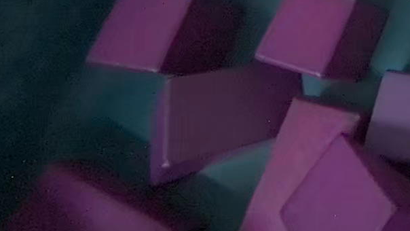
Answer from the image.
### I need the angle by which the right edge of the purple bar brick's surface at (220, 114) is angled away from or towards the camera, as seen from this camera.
9 degrees away from the camera.

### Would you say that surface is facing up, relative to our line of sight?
Yep.

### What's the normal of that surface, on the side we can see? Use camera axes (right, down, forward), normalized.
[0.13, -0.20, -0.97]

